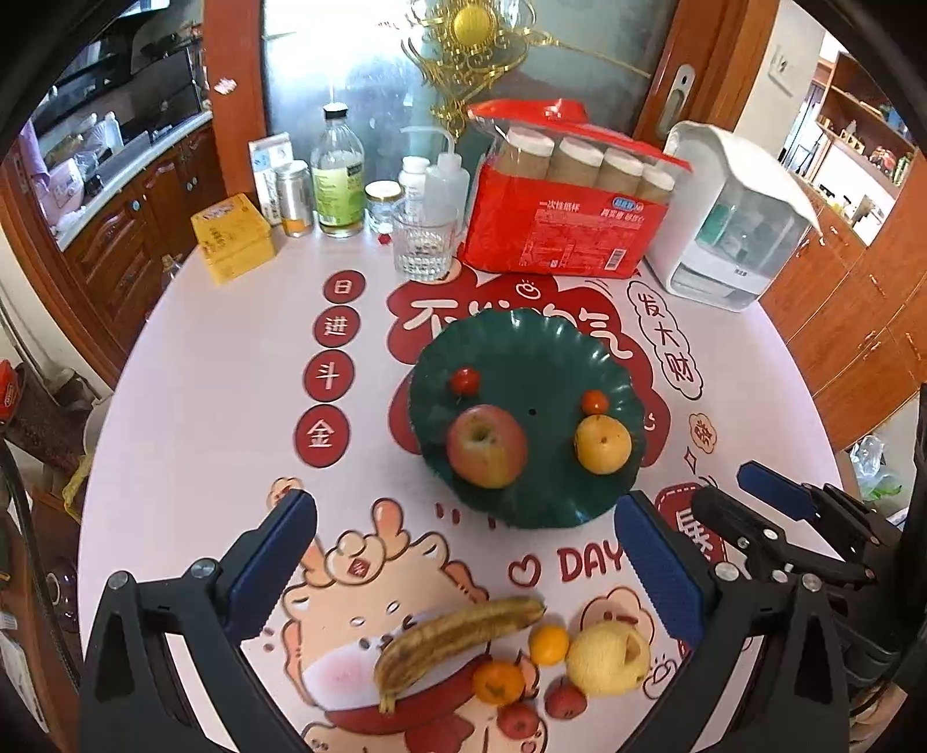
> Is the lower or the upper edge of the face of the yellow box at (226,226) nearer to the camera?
Lower
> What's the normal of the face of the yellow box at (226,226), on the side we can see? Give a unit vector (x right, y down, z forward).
[0.14, -0.56, -0.82]
